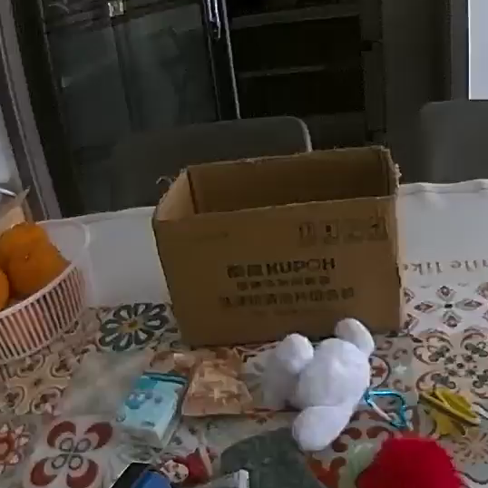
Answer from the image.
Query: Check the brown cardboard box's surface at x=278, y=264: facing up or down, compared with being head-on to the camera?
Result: Down
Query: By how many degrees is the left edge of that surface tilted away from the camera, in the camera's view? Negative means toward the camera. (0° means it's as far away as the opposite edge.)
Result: 7
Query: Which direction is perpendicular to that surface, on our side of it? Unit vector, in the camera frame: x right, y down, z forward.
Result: x=-0.15, y=0.48, z=-0.86
